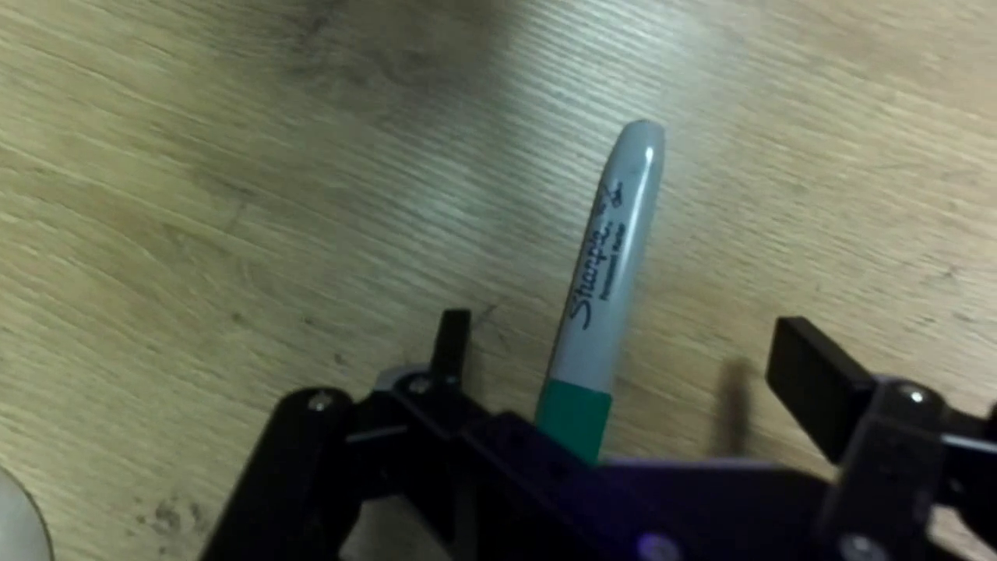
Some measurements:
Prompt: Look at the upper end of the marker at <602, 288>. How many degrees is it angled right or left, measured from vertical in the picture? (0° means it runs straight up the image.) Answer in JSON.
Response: {"direction": "right", "degrees": 15}

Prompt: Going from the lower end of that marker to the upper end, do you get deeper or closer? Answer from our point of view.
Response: deeper

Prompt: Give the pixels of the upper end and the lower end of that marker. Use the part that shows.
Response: <646, 120> and <559, 453>

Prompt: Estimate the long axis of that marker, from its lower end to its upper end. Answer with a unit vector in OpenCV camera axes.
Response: [0.28, -0.94, 0.19]

